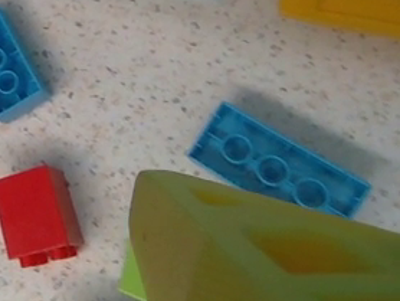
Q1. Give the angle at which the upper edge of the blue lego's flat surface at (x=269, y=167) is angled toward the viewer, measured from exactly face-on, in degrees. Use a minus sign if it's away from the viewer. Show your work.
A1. Normal (right, down, forward): (-0.08, -0.10, -0.99)
Result: -5

